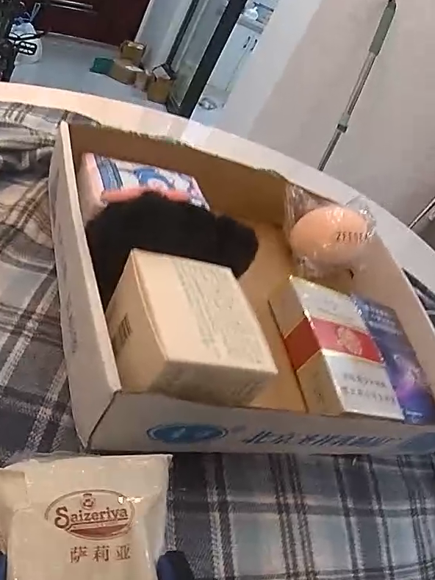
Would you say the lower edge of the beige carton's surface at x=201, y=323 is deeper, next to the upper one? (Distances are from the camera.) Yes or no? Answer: No
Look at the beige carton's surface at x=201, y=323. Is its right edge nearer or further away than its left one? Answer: Further away
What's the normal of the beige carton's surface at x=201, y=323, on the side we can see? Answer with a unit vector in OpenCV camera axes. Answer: x=0.47, y=-0.69, z=-0.55
